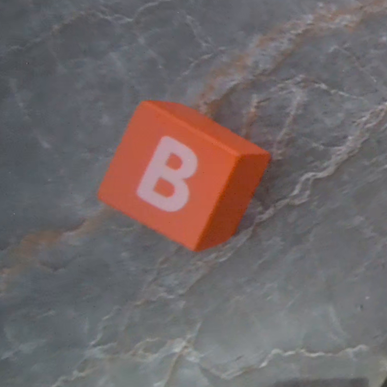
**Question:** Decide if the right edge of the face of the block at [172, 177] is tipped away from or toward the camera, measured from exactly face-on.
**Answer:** Toward

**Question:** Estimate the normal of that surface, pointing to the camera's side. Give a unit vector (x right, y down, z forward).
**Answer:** x=-0.62, y=0.10, z=-0.78

